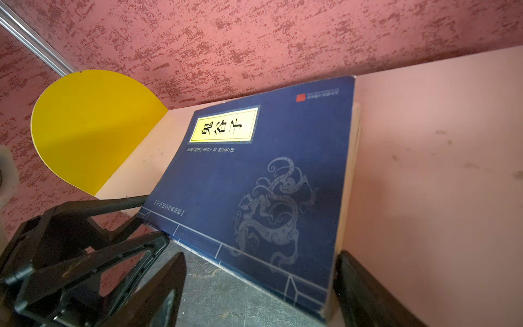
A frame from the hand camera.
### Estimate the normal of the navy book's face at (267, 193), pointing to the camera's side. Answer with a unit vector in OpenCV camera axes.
[-0.49, -0.47, -0.73]

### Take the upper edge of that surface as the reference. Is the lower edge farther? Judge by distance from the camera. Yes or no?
no

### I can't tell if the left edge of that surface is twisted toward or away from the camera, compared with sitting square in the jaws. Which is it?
away

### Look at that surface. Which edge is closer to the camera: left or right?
right

